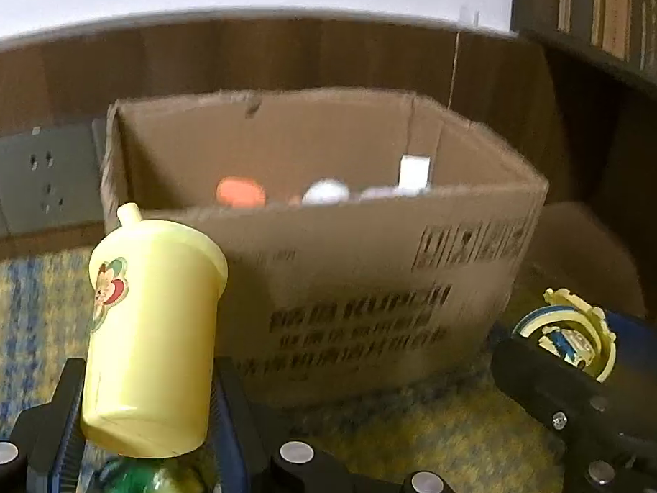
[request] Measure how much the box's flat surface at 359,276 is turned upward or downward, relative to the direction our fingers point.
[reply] 22° down
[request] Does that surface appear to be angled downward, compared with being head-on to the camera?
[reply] yep
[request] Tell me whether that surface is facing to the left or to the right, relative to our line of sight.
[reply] right
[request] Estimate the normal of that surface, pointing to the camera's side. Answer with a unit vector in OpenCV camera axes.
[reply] x=0.35, y=0.59, z=-0.73
